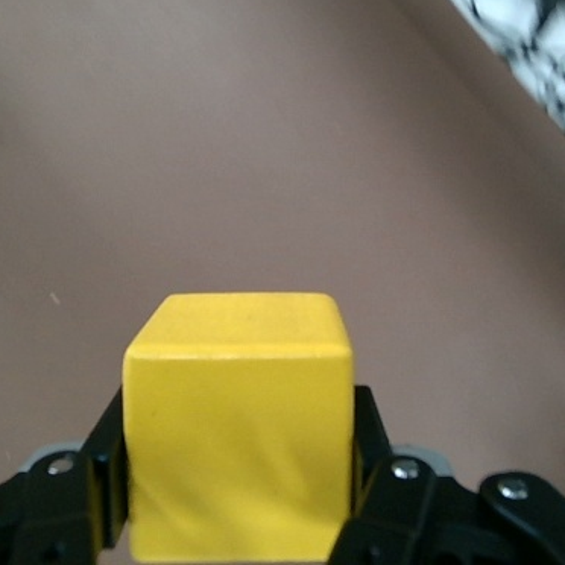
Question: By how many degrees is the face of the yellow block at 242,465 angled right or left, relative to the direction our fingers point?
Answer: 1° right

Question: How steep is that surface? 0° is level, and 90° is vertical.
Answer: 5°

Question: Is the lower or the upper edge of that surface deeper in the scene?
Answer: Lower

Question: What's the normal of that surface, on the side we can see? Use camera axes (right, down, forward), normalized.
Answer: (0.01, 0.20, -0.98)

